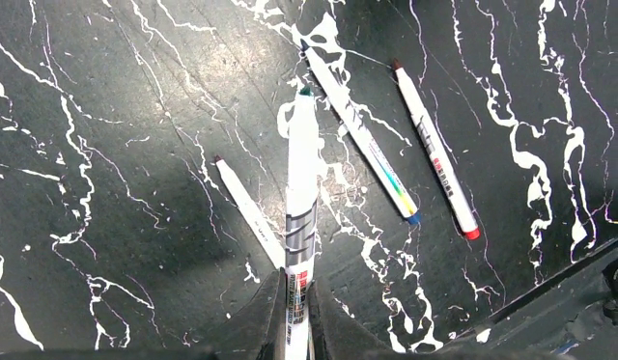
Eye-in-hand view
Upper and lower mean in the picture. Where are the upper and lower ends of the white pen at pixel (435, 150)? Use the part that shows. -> (395, 59) and (474, 239)
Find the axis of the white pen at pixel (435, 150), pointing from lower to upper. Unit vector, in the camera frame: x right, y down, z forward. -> [-0.49, -0.85, -0.19]
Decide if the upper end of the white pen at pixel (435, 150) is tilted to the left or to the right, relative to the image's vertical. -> Left.
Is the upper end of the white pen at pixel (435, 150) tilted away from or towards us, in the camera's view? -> Towards.
